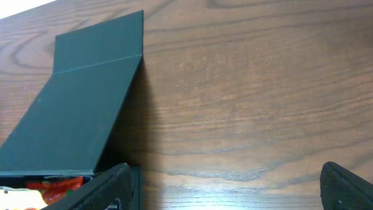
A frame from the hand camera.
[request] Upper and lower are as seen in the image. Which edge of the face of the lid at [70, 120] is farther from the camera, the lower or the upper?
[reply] upper
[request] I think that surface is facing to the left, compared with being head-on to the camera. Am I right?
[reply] yes
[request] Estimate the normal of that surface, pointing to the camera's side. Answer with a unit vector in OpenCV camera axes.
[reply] (-0.45, -0.54, -0.71)
